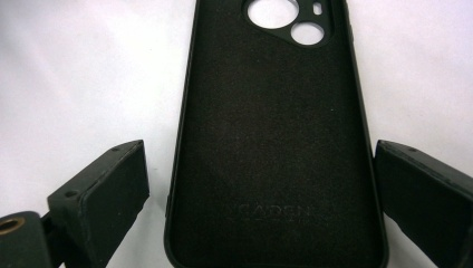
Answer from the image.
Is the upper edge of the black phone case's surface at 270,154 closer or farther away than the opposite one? farther away
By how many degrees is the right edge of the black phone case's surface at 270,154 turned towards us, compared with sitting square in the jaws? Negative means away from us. 4
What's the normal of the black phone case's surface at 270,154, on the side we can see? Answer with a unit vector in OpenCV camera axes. [-0.07, -0.37, -0.93]
